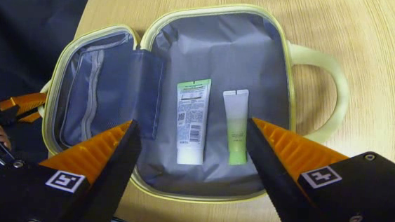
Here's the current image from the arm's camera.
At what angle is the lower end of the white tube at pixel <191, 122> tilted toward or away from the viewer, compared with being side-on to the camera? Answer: 3° toward
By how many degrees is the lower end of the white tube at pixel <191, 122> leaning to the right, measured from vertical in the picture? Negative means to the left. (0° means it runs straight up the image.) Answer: -3
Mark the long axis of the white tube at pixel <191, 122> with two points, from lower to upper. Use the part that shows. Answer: <189, 164> and <194, 78>
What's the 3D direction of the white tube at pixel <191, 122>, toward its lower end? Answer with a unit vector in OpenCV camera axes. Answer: [-0.04, 0.99, -0.10]
